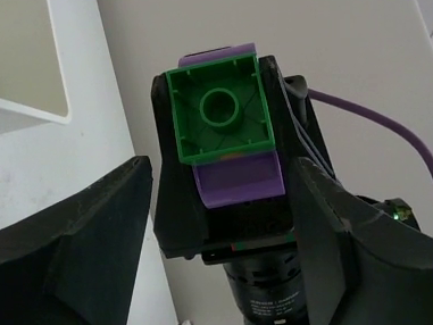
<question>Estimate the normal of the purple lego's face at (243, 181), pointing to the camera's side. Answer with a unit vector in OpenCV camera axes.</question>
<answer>[-0.05, 0.53, -0.85]</answer>
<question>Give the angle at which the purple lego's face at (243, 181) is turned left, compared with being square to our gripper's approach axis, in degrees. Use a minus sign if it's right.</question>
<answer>0</answer>
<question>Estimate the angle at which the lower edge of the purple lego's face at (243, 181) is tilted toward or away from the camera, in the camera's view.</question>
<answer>away by 35 degrees</answer>
